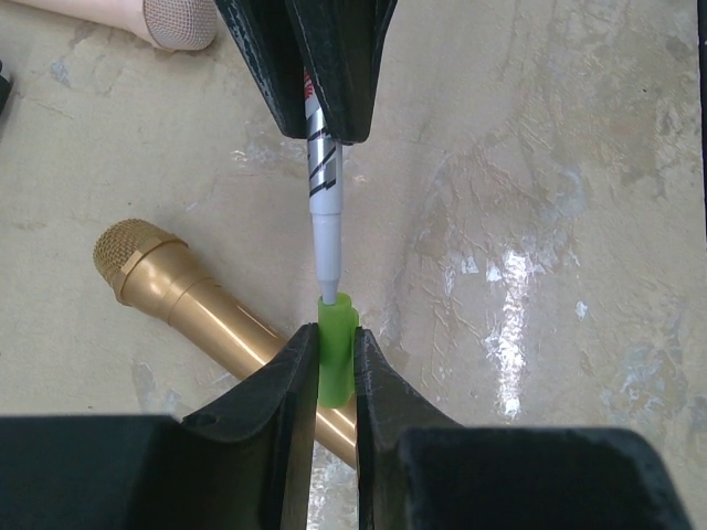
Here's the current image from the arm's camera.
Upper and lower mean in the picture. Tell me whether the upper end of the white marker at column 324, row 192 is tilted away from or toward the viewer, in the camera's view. toward the viewer
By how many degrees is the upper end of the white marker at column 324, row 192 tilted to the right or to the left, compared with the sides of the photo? to the left by 5 degrees
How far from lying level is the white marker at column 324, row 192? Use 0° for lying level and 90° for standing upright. 32 degrees
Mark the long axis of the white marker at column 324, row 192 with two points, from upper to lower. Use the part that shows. column 314, row 71 and column 333, row 304
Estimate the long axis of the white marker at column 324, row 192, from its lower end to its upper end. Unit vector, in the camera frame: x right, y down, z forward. [-0.06, -0.94, -0.32]
